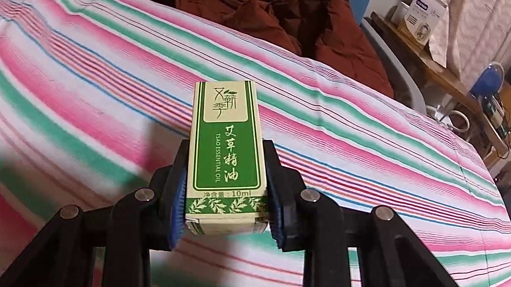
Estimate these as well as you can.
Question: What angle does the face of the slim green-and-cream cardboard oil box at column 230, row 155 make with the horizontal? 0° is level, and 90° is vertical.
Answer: 22 degrees

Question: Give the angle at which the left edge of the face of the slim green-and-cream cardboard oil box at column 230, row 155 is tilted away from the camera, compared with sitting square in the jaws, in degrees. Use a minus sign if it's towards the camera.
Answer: 2

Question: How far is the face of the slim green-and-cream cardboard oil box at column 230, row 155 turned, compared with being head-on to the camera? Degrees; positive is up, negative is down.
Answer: 29

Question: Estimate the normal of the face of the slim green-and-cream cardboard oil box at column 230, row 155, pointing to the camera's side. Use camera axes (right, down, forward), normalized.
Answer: [0.06, -0.53, -0.84]

